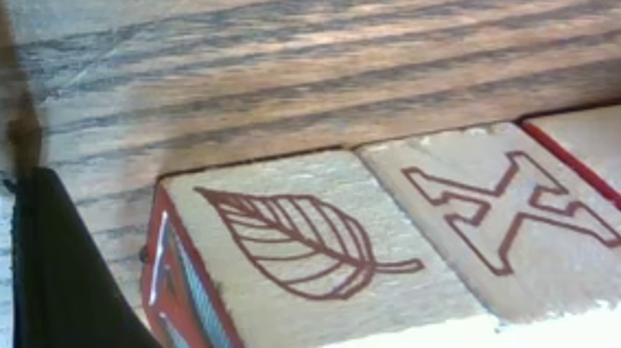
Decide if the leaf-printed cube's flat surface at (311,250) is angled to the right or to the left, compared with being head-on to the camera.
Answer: right
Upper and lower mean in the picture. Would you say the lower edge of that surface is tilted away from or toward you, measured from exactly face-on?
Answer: toward
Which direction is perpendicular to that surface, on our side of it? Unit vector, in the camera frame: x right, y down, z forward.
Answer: x=0.22, y=-0.70, z=-0.67
